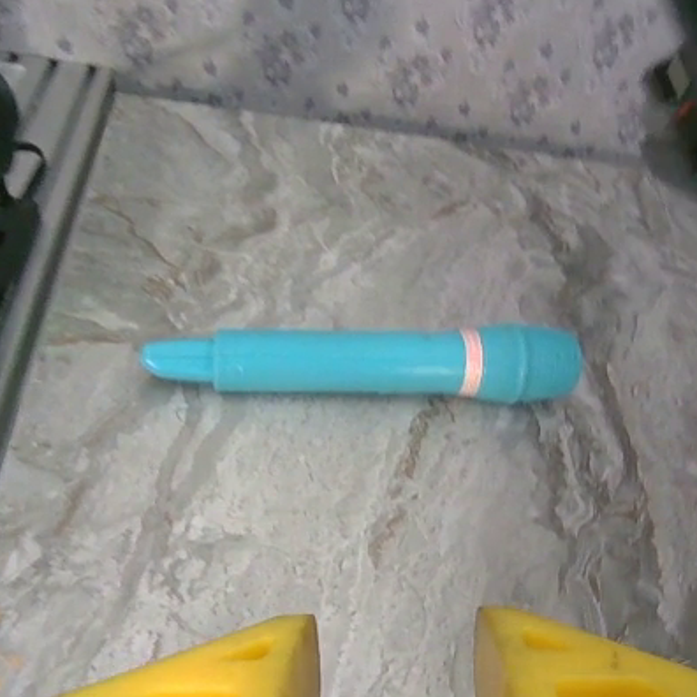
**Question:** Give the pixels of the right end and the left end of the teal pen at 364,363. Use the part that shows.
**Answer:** 581,366 and 143,360

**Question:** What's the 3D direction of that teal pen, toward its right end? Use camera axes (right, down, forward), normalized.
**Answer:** x=0.99, y=0.02, z=0.14

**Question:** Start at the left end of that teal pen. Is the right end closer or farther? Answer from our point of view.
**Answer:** farther

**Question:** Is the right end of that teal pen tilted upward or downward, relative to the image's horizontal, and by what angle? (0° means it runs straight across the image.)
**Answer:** 1 deg downward

